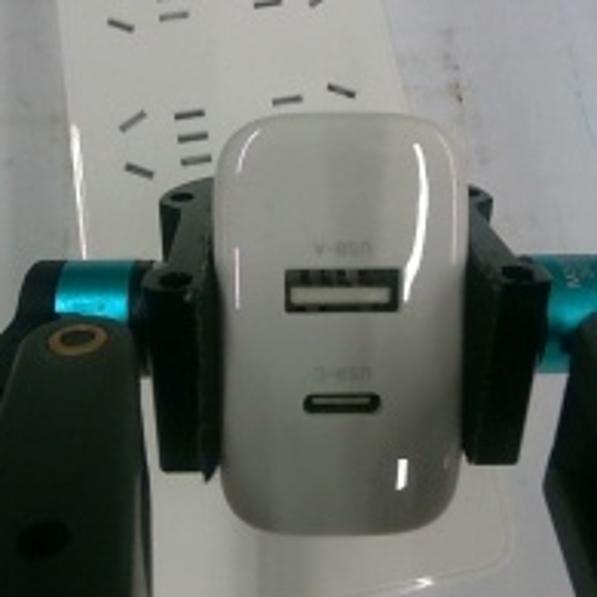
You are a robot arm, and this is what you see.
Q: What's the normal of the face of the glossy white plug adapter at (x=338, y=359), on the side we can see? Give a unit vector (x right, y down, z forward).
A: (0.01, 0.12, -0.99)
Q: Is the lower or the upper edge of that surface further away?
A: Lower.
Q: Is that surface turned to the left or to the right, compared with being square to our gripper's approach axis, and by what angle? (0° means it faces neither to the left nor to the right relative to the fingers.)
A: Left by 2°.
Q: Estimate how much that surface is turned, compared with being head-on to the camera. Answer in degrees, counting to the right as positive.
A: 4
